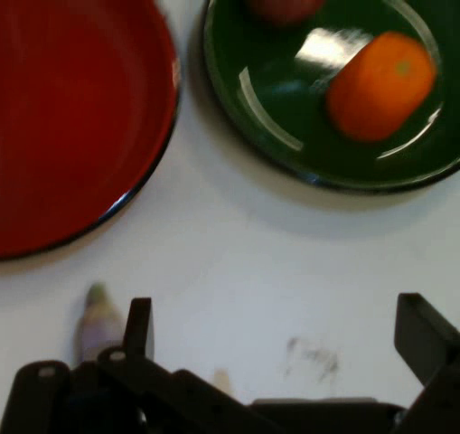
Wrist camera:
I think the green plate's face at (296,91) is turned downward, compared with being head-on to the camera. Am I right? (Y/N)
N
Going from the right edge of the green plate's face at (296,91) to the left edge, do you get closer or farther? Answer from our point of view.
closer
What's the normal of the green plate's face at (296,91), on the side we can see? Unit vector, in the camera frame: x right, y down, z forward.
x=0.16, y=-0.29, z=-0.94
